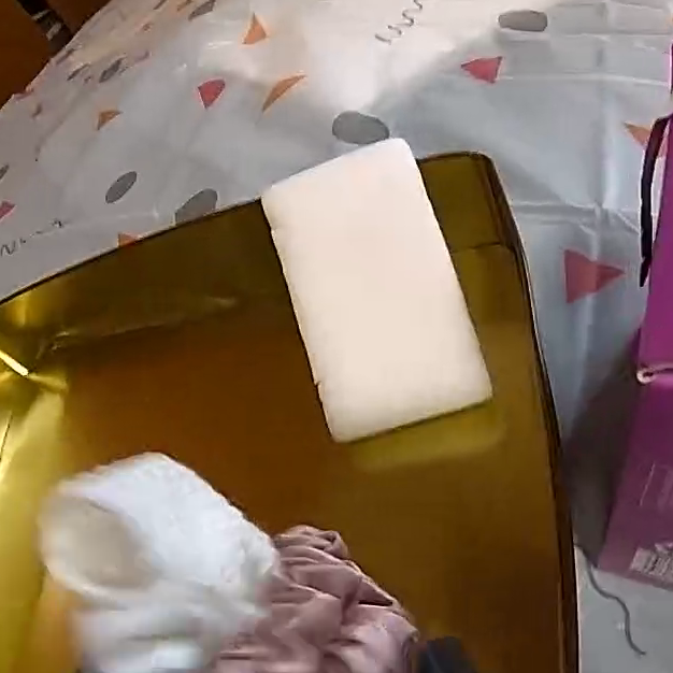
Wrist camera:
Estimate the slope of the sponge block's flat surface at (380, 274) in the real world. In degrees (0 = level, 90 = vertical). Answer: 31 degrees.
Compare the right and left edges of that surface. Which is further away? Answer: Left.
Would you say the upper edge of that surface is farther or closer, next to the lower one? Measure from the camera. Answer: Farther.
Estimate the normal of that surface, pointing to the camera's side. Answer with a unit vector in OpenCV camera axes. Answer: x=-0.32, y=-0.08, z=-0.95
